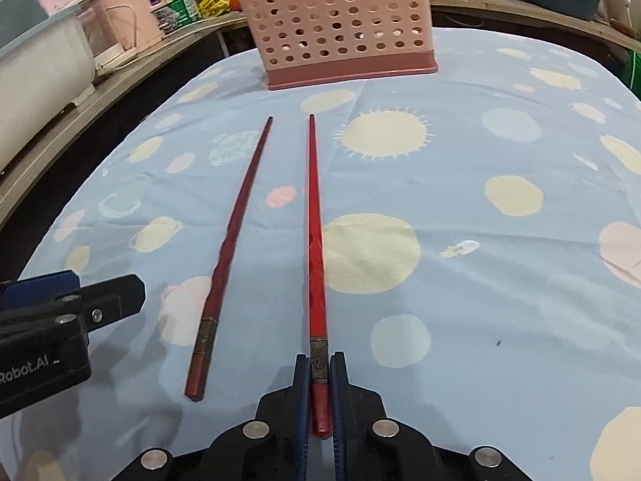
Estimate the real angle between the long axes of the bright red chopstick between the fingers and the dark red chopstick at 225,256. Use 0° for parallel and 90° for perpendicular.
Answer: 5 deg.
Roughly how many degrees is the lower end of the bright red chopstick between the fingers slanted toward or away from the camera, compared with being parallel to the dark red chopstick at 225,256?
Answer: 2 deg toward.
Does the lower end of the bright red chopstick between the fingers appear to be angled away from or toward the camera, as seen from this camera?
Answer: Toward.
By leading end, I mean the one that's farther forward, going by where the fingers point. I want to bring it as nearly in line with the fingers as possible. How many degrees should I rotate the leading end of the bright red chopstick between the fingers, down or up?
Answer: Turn it 39 deg down.
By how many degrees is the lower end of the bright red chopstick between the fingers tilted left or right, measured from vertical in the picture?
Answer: 2 deg right.
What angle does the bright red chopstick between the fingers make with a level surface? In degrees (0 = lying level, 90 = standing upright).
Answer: 1 deg.
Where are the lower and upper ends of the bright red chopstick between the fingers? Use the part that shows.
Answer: 322,438 and 311,114
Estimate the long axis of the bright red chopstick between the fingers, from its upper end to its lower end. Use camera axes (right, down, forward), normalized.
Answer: [0.03, 0.72, -0.69]
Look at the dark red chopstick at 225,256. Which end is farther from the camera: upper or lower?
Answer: Upper.
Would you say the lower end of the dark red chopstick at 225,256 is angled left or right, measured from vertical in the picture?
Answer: Left.
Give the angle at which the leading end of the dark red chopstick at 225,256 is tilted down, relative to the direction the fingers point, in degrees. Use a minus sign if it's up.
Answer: -41
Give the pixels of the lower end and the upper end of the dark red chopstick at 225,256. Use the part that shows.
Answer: 193,400 and 271,116
